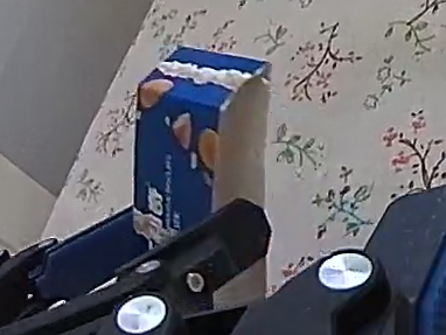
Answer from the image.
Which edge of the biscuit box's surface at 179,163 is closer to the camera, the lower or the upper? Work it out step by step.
Normal (right, down, forward): [-0.82, 0.09, -0.57]
Result: Upper.

